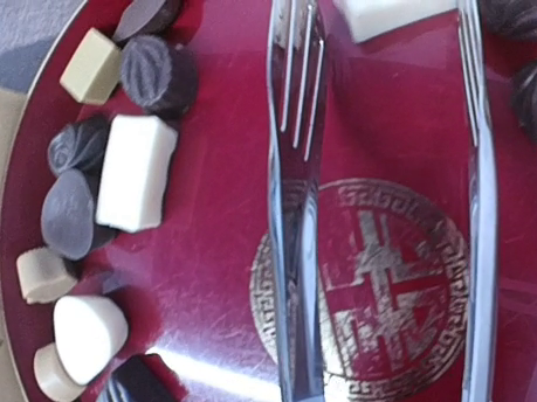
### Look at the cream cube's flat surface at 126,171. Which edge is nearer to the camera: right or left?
the right edge

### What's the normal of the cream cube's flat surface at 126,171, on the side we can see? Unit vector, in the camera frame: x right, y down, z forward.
x=-0.36, y=-0.07, z=-0.93

